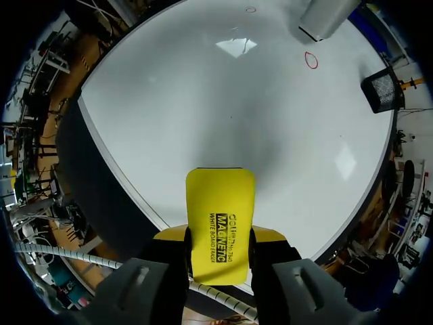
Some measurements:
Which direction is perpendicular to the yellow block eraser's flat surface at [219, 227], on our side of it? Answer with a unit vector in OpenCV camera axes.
(-0.05, 0.00, -1.00)

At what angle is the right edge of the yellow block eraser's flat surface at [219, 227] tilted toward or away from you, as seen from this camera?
2° toward.

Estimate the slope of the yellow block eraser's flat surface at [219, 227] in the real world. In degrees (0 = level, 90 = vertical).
3°.

